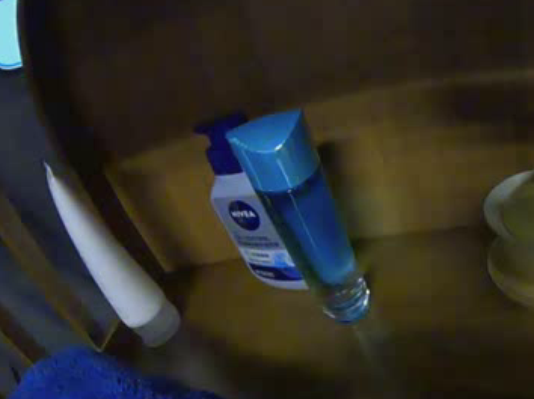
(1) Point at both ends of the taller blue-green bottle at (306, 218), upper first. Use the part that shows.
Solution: (264, 116) and (357, 319)
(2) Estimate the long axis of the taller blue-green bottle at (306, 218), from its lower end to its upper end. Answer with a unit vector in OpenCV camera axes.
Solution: (-0.37, -0.79, -0.49)
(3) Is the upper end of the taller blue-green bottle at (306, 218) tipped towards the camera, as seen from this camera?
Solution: yes
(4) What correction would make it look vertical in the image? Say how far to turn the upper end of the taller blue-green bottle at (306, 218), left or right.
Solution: turn it right by 24°
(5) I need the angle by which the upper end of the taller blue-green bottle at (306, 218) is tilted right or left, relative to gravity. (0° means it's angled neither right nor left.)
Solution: right by 1°
